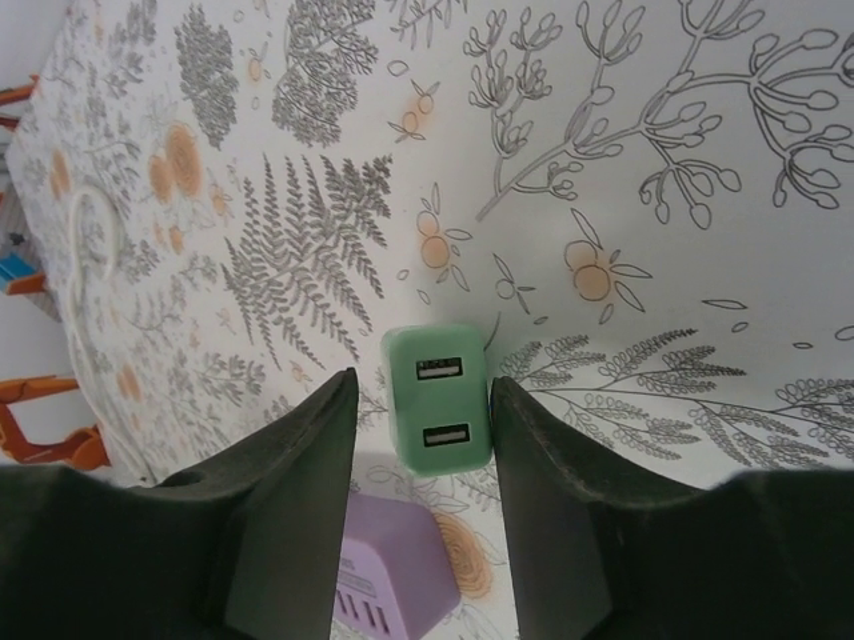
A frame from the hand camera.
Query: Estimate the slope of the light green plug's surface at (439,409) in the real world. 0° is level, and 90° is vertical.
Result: 52°.
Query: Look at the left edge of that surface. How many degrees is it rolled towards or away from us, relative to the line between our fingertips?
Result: 5° towards us.
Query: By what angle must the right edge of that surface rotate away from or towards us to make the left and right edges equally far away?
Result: Turn it 6° towards us.
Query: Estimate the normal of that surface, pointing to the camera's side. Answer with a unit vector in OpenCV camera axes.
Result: x=0.08, y=-0.02, z=-1.00
